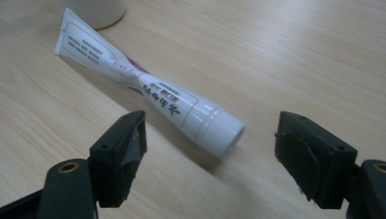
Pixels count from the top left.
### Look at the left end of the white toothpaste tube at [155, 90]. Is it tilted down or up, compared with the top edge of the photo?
Up

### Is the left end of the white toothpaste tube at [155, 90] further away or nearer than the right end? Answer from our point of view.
Further away

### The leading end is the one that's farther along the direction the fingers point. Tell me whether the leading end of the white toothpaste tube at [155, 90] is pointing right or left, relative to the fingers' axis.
Left

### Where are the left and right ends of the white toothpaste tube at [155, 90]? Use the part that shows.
[55, 26] and [236, 142]

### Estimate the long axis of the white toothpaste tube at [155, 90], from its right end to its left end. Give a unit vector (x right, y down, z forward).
(-0.80, -0.50, 0.34)

